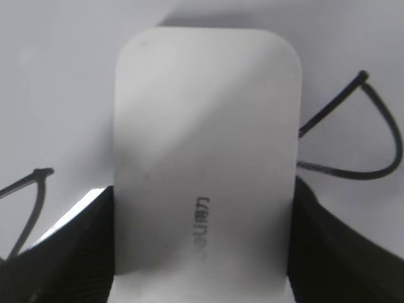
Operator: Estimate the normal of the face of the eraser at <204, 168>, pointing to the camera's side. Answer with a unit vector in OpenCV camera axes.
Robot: x=-0.03, y=0.12, z=-0.99
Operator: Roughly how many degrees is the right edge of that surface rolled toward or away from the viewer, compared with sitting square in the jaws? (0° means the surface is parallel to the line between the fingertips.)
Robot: Toward by 3 deg
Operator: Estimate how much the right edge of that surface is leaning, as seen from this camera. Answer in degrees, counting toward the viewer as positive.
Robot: 1
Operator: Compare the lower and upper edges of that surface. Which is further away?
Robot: Lower
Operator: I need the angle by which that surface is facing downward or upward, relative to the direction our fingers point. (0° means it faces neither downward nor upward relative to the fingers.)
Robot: Up by 20 deg
